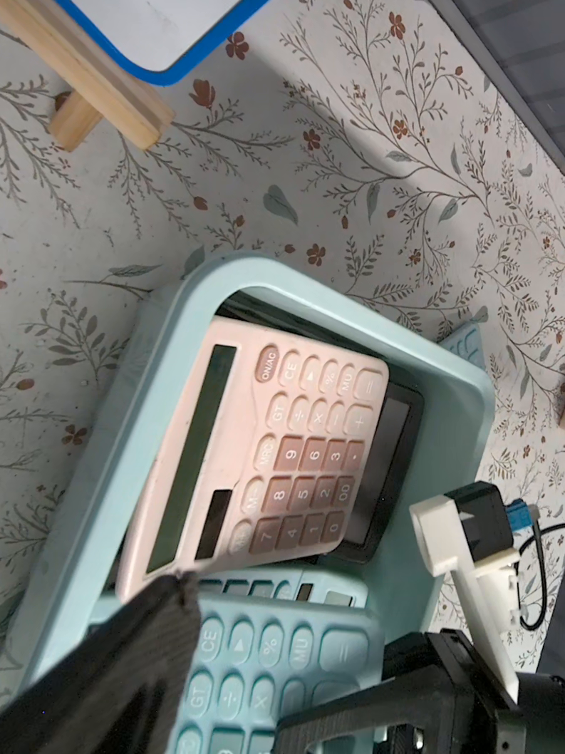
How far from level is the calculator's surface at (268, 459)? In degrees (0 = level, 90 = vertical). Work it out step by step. Normal (right, down, forward): [0.56, 0.24, -0.79]
Up: [0.46, 0.22, -0.86]
Result: 7°
